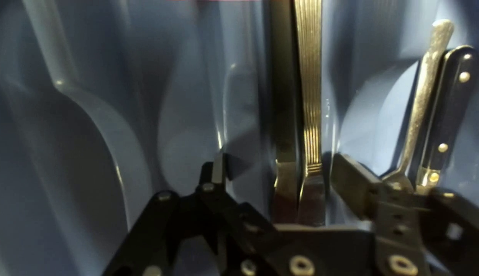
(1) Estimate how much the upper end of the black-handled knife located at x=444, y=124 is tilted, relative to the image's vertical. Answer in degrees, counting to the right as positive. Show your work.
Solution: Ends: upper x=468, y=46; lower x=422, y=194
Result: 17
